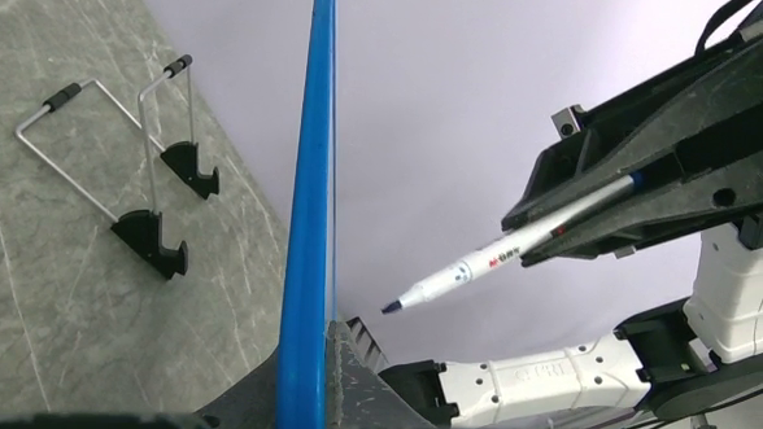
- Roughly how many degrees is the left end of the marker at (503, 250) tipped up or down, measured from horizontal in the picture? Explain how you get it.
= Ends: left (383, 315); right (639, 176)
Result: down by 28°
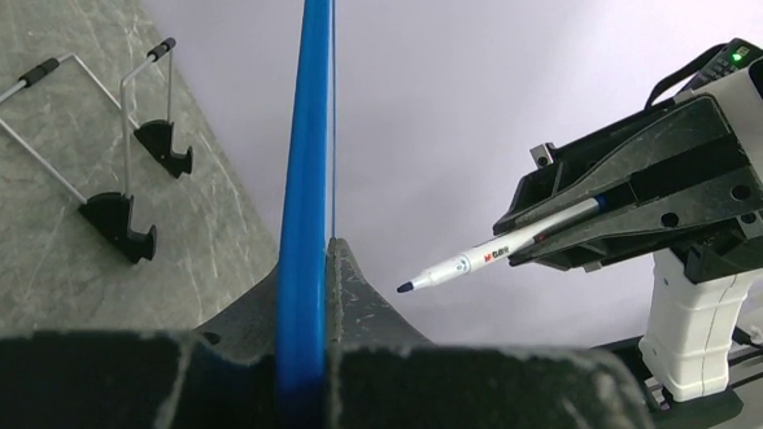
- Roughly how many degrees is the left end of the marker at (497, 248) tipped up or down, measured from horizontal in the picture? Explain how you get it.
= Ends: left (398, 292); right (604, 200)
Result: down by 24°
